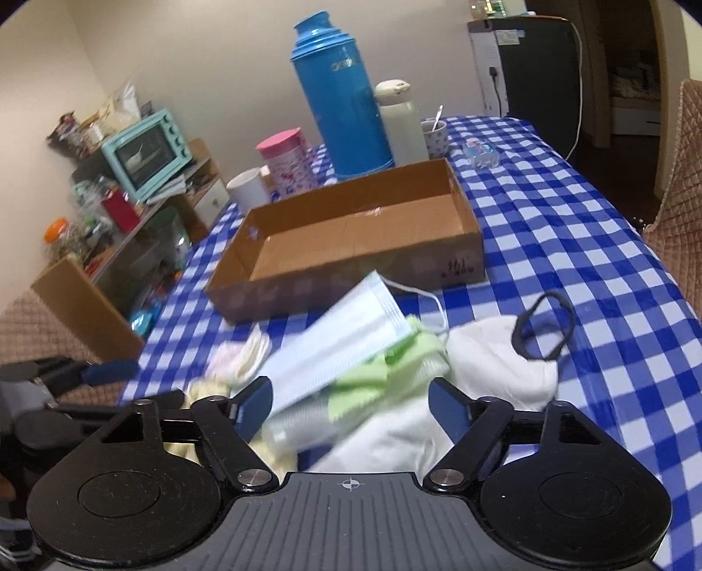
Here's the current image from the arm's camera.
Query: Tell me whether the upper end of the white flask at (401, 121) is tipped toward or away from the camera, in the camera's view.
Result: toward
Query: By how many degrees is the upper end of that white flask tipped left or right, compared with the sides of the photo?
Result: left by 15 deg
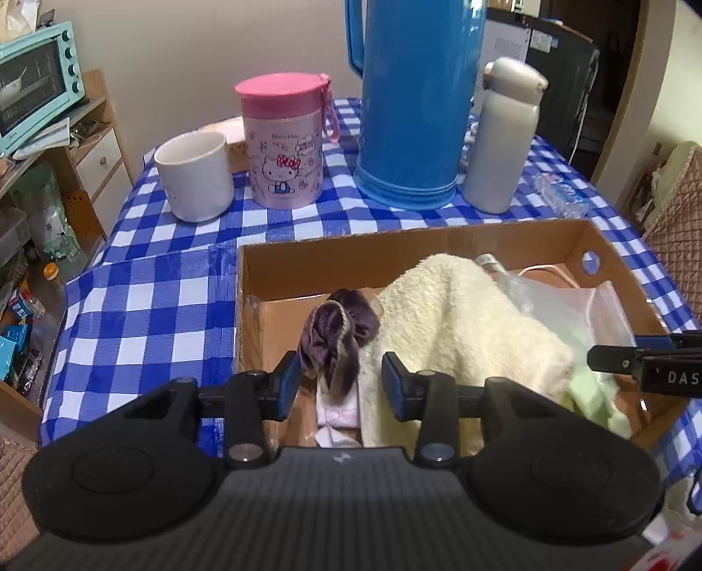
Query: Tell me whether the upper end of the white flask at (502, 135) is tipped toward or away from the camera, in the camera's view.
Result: toward
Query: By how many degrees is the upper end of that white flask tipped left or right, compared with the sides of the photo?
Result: right by 13 deg
